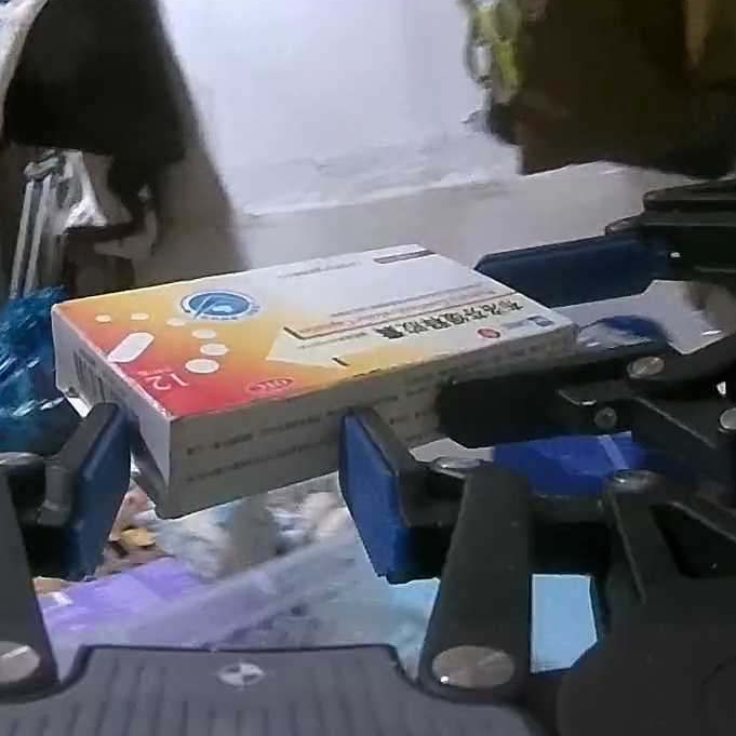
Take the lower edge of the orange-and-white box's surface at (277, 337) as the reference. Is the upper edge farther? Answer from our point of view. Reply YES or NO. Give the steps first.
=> Normal (right, down, forward): x=0.12, y=-0.84, z=-0.53
Result: YES
